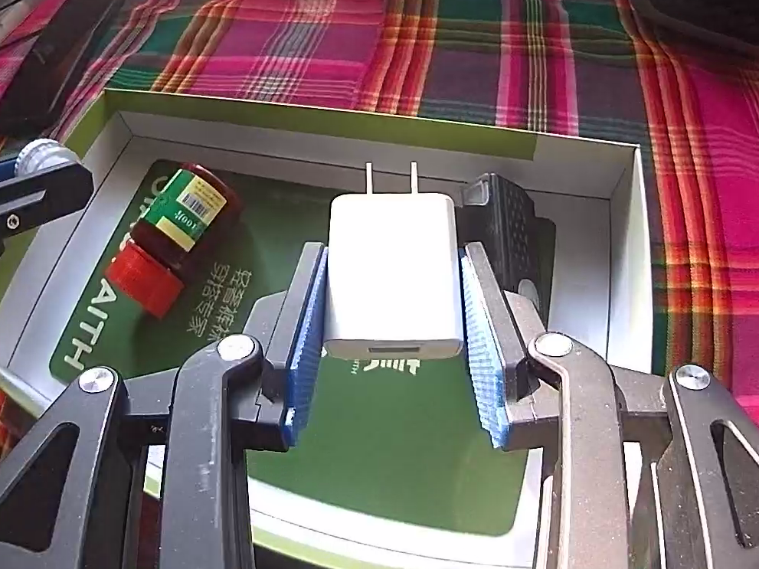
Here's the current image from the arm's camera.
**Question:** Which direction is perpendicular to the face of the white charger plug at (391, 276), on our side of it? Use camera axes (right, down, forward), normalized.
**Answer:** [-0.11, -0.32, -0.94]

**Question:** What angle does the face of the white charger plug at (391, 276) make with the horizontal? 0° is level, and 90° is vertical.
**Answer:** 4°.

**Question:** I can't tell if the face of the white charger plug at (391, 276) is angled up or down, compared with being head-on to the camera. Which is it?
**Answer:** Up.

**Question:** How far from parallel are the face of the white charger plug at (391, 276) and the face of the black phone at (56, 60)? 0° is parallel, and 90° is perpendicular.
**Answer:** 3°.

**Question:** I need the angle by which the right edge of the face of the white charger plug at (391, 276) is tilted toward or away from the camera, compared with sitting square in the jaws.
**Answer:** 5° toward.

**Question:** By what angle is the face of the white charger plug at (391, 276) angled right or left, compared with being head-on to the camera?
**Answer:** 5° left.

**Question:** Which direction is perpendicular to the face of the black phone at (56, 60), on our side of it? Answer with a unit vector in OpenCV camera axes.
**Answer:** [-0.11, -0.36, -0.93]

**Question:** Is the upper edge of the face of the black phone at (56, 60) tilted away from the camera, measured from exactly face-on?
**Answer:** Yes.

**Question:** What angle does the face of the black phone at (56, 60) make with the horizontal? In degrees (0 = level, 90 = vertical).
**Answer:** 1°.

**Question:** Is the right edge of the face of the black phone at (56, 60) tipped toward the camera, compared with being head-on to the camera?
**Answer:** Yes.

